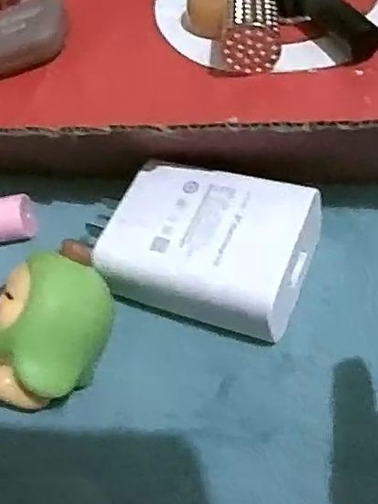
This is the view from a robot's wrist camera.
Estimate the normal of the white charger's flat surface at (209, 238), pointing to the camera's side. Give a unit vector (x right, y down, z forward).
x=-0.24, y=-0.53, z=-0.81
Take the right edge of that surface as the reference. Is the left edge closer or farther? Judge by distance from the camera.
farther
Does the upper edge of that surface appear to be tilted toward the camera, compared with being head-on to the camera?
no
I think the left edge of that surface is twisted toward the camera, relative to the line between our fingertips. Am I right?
no
